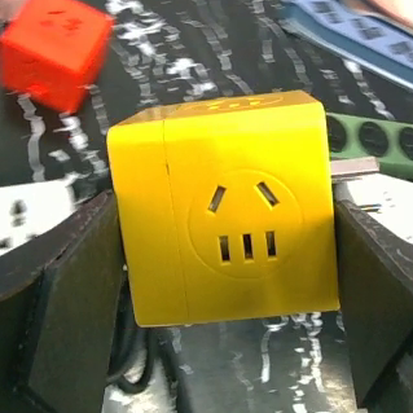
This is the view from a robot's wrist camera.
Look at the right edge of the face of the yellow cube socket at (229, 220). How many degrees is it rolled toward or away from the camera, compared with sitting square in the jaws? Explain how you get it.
Normal (right, down, forward): [-0.06, 0.27, -0.96]
Line between the fingertips: [1.00, 0.02, -0.06]
Result: 0°
